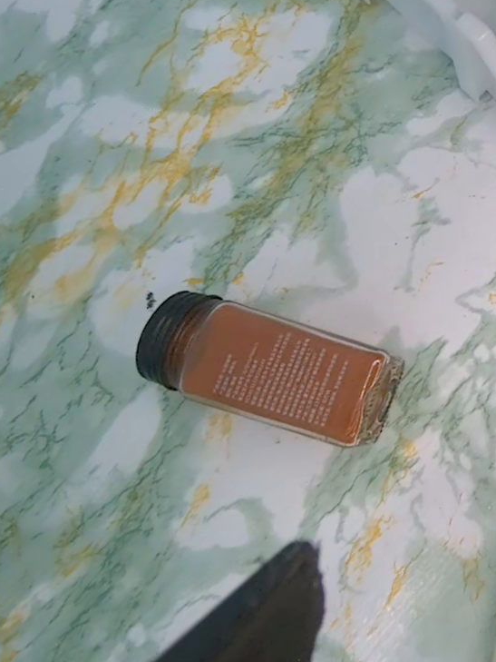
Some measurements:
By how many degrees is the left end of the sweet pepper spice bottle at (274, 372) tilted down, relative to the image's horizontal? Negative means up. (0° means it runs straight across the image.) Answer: -20
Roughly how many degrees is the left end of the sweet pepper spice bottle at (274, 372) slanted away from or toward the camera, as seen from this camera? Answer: 24° away from the camera.
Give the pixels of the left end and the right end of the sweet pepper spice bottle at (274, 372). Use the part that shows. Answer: (145, 324) and (386, 413)
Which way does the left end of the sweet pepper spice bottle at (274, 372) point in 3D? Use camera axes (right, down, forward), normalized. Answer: (-0.82, -0.35, 0.44)
